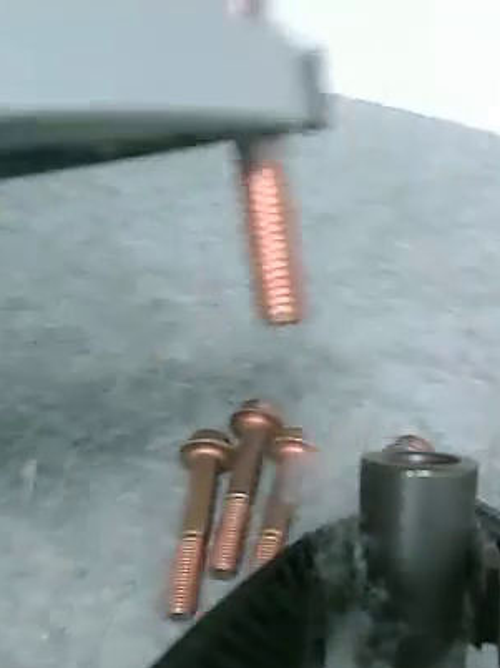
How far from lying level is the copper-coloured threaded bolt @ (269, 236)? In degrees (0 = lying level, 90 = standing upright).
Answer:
57 degrees
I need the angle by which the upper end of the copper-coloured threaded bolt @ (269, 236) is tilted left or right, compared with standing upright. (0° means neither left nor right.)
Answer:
Right by 6 degrees
